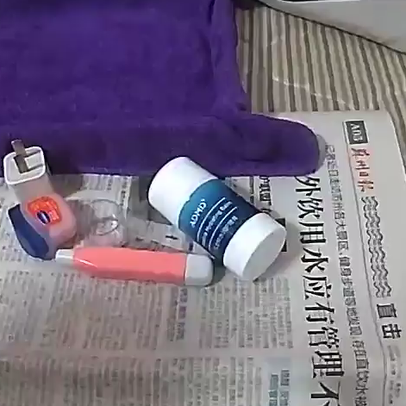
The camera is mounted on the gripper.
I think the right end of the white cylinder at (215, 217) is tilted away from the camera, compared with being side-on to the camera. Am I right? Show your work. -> Ends: right (272, 264); left (159, 170)
Axis, left to right (right, down, forward): [0.69, 0.57, -0.45]
Result: No
